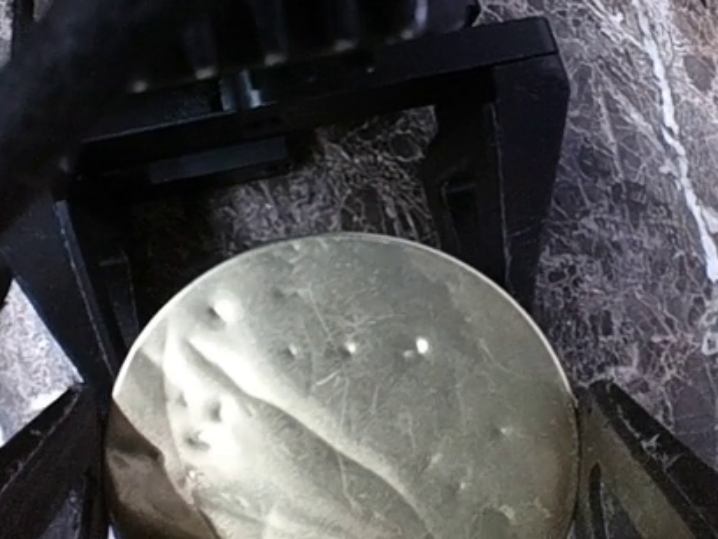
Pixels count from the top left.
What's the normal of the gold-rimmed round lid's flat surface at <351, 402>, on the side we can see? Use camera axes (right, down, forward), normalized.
(0.04, -0.27, -0.96)
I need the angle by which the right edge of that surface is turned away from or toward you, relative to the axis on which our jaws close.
1° away from me
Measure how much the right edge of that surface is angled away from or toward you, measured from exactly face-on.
2° away from me
